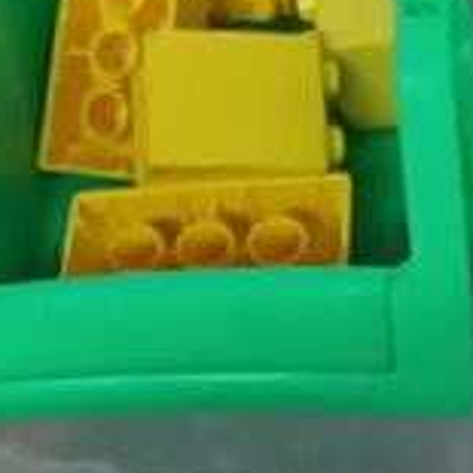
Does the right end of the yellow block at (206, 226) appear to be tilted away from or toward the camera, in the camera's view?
toward
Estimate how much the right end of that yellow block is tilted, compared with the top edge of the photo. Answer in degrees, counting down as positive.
-2
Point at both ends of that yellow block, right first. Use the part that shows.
(353, 222) and (59, 234)
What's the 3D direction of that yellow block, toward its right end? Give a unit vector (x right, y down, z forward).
x=0.97, y=-0.05, z=-0.24
